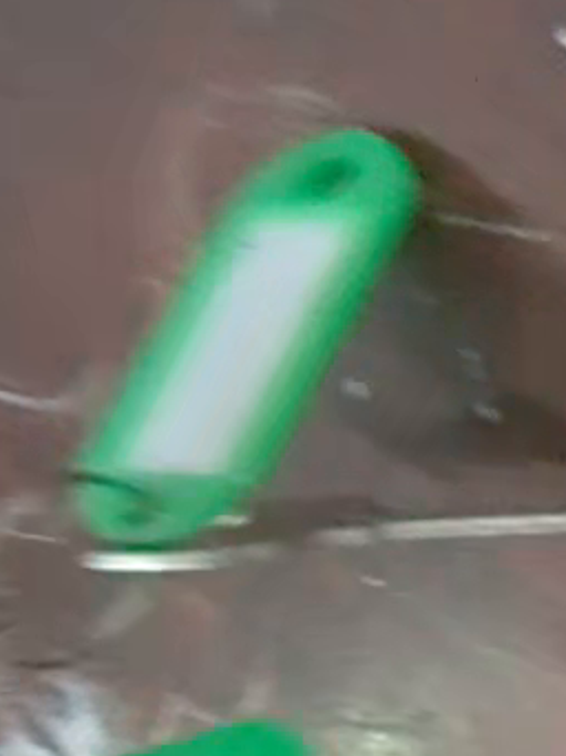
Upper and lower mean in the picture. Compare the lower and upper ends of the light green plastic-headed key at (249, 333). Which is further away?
The upper end
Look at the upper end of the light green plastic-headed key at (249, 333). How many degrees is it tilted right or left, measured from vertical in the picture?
29° right
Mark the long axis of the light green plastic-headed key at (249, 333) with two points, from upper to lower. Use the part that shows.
(365, 127) and (126, 550)
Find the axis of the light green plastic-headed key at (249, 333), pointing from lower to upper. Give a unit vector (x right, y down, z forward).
[0.41, -0.83, 0.38]
